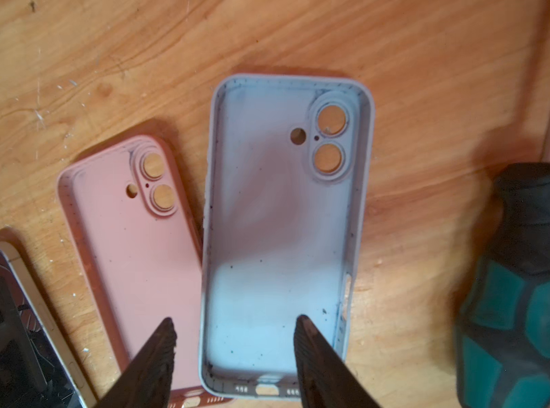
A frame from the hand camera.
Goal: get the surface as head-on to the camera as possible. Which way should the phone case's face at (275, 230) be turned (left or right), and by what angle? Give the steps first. Normal (right, down, forward): x=0.09, y=0.13, z=-0.99
Result: turn it left by 5 degrees
